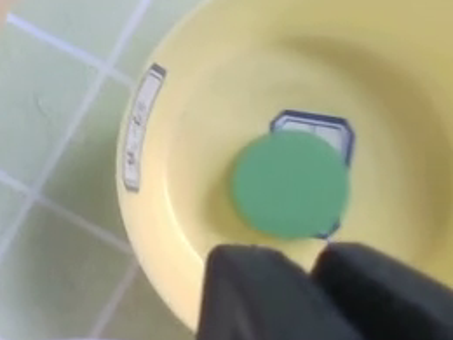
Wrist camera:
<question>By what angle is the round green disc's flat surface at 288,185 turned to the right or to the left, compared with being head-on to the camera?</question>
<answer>To the right by 7 deg</answer>
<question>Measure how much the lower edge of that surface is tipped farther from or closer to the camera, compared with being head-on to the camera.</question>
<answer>Closer to the camera by 3 deg</answer>
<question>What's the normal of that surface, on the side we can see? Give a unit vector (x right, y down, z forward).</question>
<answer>[0.07, -0.06, -1.00]</answer>
